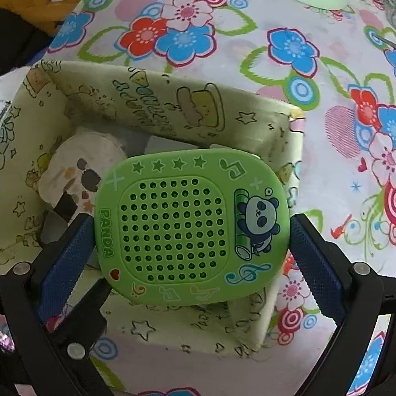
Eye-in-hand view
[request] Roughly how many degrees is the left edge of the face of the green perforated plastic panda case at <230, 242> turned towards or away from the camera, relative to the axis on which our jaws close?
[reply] Away by 1°.
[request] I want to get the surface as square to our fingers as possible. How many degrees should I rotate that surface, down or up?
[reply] Turn it down by 27°.
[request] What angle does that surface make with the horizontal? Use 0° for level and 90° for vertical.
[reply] 6°.
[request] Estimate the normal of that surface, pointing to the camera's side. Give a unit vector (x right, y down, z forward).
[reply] [0.01, -0.02, -1.00]
